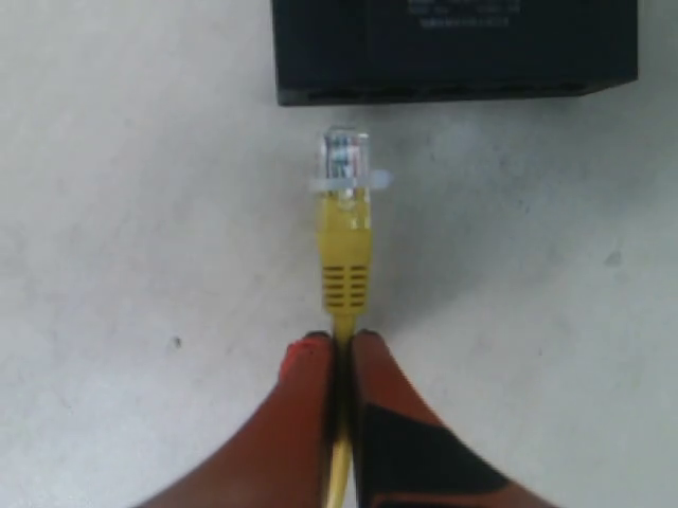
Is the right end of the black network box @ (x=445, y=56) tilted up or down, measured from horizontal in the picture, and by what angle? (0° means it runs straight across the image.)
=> up by 1 degree
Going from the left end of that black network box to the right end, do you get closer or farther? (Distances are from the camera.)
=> farther
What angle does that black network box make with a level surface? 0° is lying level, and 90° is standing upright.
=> 1 degree
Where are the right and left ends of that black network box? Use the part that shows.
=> (x=640, y=52) and (x=275, y=60)
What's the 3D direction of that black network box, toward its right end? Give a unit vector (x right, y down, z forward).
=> [0.99, -0.06, 0.11]
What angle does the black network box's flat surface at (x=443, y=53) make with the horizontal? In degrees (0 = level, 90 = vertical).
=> 2 degrees
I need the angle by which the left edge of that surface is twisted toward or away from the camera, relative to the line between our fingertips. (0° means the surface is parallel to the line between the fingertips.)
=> toward by 6 degrees
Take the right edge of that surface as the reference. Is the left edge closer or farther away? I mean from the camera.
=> closer
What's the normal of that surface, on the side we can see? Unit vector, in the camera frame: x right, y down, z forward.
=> [0.11, 0.16, -0.98]
